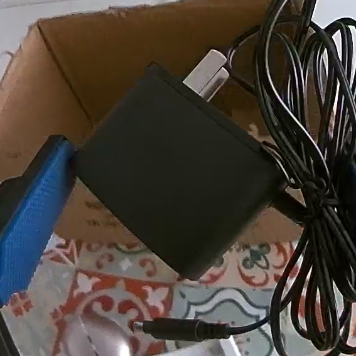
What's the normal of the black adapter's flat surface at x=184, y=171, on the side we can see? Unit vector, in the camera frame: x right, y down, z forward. x=-0.27, y=0.01, z=-0.96
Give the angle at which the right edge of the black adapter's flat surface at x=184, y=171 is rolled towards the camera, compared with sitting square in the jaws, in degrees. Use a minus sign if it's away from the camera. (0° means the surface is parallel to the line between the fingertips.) 13
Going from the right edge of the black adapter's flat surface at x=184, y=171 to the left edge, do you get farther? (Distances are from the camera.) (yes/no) Yes.
